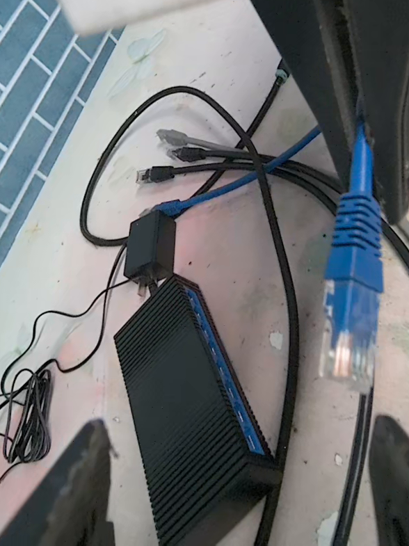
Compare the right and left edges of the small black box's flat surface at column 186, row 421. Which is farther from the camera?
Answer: Left.
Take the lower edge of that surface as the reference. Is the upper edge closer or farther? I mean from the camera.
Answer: Farther.
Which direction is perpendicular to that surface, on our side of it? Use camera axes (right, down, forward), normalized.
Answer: (-0.65, -0.39, -0.65)
